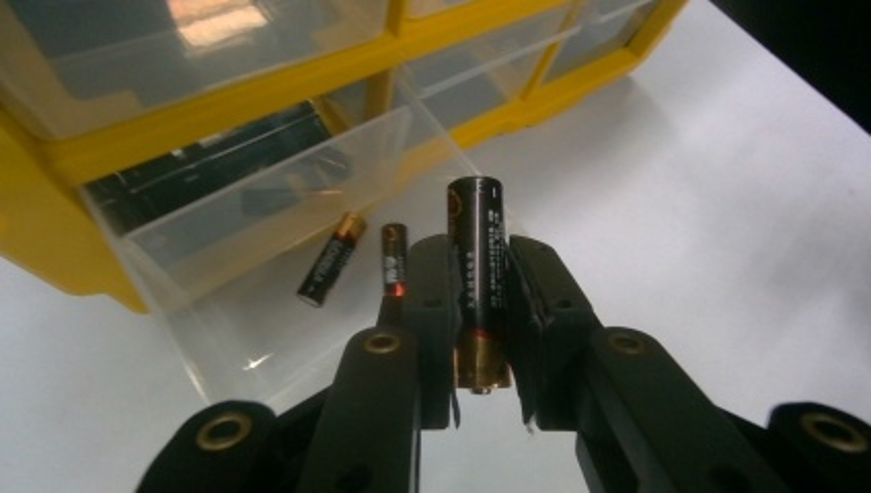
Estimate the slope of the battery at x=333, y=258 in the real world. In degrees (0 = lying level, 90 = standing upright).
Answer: 3°
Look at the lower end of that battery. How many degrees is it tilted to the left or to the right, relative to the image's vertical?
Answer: 31° left
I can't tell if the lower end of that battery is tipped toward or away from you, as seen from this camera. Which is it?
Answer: toward
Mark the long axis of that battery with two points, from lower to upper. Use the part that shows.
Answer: x=306, y=302 and x=359, y=215
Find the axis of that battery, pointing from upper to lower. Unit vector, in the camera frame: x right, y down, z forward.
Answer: [-0.41, 0.82, -0.40]
